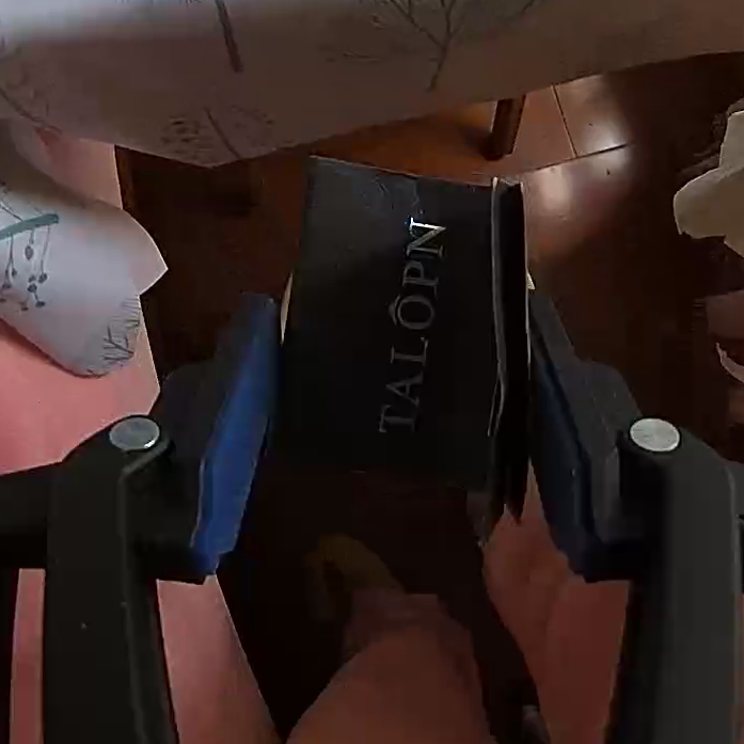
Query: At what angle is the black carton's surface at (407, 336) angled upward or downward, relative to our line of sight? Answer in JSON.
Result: {"direction": "up", "degrees": 16}
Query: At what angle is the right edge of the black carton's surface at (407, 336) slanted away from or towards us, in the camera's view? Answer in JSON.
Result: {"direction": "towards", "degrees": 2}
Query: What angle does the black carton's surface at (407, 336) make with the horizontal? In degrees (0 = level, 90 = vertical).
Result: 20°
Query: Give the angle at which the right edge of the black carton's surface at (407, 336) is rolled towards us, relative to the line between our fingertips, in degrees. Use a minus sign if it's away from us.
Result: 5
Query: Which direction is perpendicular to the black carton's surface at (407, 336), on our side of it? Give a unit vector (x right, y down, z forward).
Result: [-0.08, -0.22, -0.97]
